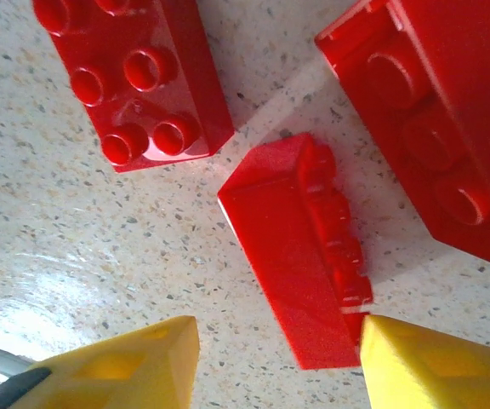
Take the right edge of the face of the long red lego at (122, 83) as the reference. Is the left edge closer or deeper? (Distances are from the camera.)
deeper
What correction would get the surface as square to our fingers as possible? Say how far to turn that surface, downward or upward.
turn it up by 4°
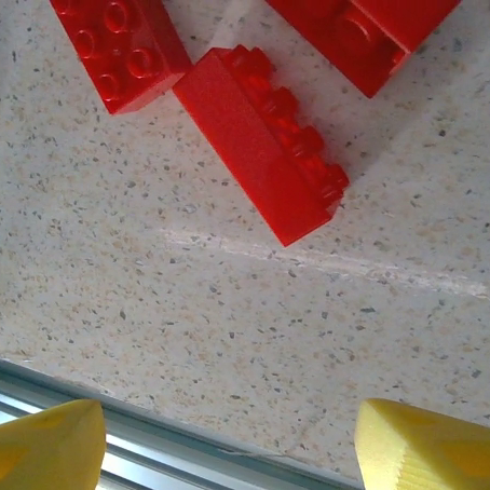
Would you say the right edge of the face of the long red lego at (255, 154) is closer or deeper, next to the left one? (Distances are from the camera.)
closer
